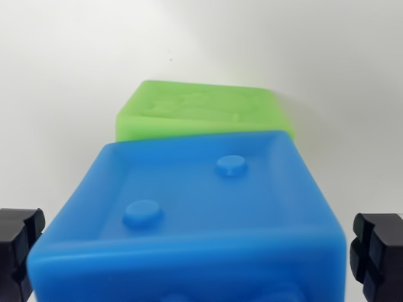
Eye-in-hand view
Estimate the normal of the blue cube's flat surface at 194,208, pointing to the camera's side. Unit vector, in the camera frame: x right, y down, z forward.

[-0.07, -0.92, -0.38]

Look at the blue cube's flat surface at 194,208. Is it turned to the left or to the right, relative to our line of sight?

left

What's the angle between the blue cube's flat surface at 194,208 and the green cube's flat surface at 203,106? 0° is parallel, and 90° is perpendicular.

9°

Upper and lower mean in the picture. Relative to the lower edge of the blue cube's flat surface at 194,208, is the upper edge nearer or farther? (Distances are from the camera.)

farther

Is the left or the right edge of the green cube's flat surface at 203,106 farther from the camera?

right

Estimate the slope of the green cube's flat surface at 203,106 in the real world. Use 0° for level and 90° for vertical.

87°

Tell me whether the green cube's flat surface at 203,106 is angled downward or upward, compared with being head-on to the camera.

up

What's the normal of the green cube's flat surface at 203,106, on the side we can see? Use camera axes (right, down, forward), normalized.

[0.08, -0.91, -0.41]

